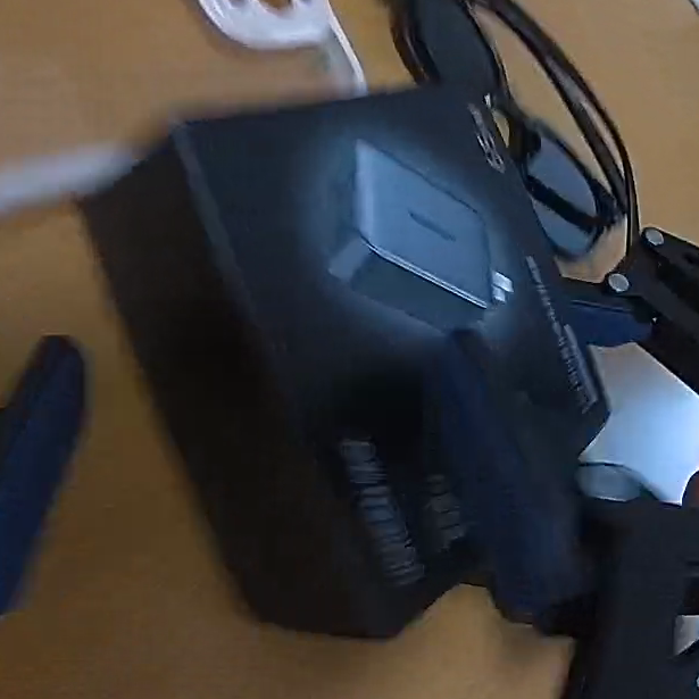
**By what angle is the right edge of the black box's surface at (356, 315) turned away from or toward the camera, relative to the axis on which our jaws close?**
away by 31°

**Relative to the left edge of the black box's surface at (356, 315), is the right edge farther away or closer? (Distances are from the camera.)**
farther away

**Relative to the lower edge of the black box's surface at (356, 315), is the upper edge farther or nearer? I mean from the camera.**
farther

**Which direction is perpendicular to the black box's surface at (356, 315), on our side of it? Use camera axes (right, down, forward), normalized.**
(0.63, -0.18, -0.75)

